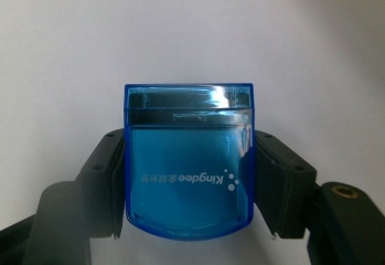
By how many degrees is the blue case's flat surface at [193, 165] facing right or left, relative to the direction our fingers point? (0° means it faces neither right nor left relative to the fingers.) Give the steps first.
Normal (right, down, forward): x=0.09, y=-0.09, z=-0.99
Fingers: x=-0.11, y=-0.31, z=0.94
Result: Left by 2 deg.
